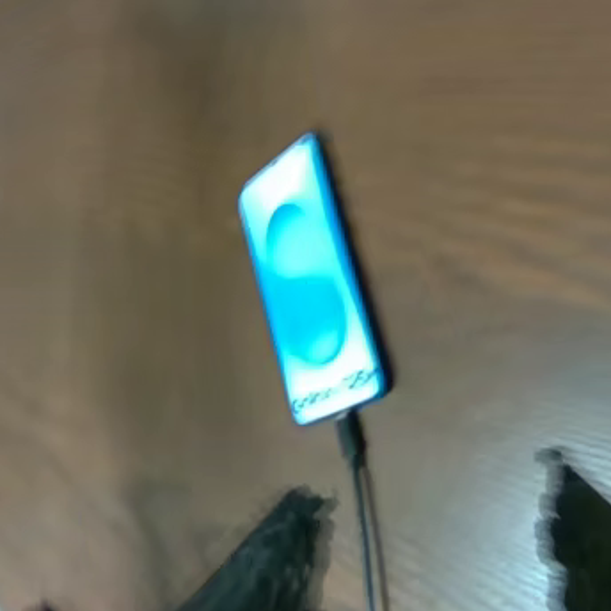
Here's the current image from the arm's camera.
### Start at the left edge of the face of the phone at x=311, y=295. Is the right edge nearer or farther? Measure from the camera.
nearer

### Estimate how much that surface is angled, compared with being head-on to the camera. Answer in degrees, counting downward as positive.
-2

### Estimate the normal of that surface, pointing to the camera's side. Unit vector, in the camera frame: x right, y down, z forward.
[-0.73, -0.01, -0.68]

